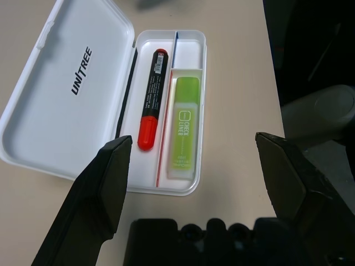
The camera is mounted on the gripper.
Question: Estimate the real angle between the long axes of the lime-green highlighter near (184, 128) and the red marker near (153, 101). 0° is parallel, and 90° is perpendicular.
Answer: 2°

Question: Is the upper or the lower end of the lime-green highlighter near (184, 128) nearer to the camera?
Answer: lower

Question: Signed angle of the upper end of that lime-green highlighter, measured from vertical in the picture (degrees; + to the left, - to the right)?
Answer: -3

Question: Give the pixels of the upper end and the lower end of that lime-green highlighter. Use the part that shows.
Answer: (187, 77) and (181, 179)

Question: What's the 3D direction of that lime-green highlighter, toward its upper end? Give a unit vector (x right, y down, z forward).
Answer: [0.06, -0.91, 0.41]

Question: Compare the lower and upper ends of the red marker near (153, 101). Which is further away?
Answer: upper

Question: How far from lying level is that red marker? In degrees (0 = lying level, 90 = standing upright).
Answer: 1°

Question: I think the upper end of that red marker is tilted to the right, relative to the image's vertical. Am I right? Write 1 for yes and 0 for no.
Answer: 1

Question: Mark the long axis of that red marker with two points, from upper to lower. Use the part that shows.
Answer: (162, 49) and (144, 150)

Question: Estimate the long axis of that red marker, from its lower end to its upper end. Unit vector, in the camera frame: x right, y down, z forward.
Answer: [0.10, -0.91, 0.40]

